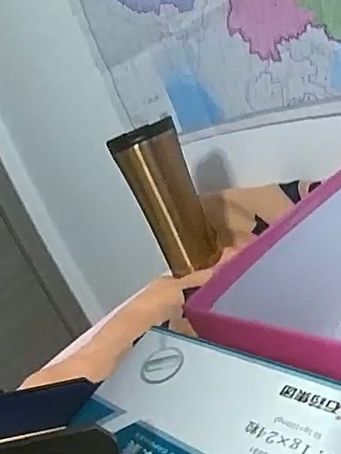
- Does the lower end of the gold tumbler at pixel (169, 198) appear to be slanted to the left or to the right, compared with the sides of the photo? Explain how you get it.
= Ends: lower (202, 270); upper (137, 127)
Result: right
